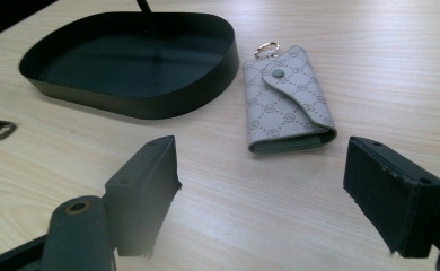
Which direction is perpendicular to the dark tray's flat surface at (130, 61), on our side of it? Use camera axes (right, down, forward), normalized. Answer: [-0.24, -0.61, -0.75]
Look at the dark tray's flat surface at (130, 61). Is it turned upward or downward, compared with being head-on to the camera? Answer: upward
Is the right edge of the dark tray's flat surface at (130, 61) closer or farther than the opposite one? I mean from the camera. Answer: closer
